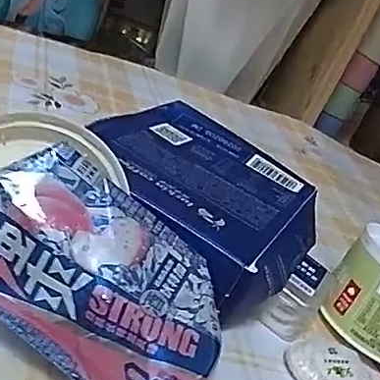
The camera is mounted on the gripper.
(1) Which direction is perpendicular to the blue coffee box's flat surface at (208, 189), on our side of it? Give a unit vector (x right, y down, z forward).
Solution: x=0.41, y=-0.83, z=-0.38
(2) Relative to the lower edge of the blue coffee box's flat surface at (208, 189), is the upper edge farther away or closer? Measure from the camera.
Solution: farther away
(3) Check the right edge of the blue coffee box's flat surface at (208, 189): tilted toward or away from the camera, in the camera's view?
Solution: away from the camera
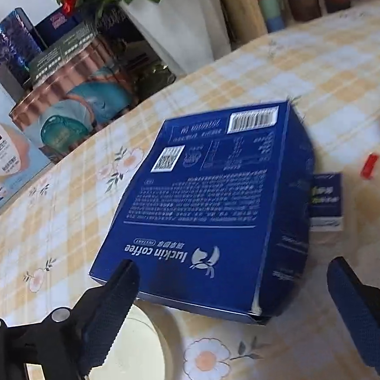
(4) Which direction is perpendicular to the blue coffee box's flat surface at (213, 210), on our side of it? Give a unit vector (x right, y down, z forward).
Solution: x=-0.46, y=-0.63, z=-0.62
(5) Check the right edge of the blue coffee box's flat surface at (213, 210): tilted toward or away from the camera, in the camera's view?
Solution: toward the camera
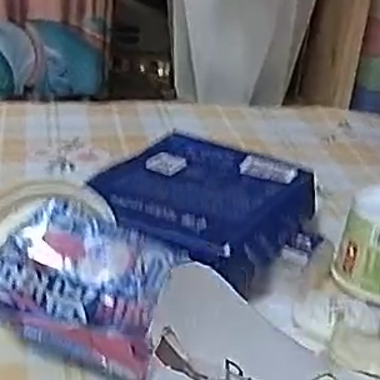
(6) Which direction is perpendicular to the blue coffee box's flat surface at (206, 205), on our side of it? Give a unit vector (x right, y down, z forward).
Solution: x=0.08, y=-0.92, z=-0.37
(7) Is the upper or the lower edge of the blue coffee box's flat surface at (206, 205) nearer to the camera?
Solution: the lower edge
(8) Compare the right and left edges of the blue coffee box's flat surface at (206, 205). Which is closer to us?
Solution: the left edge
